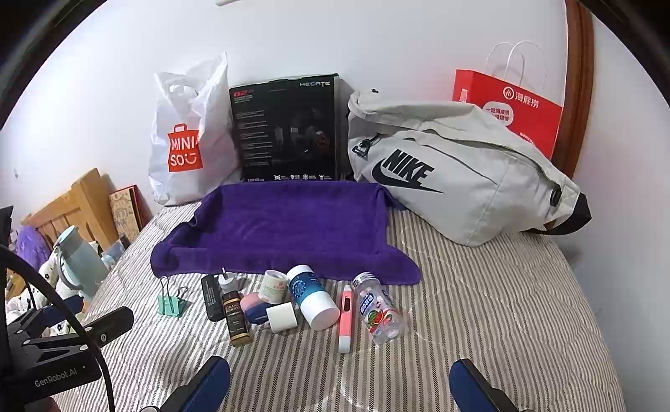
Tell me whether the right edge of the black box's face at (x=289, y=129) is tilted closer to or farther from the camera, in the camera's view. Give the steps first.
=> Normal (right, down, forward): (-0.10, 0.50, -0.86)
Result: closer
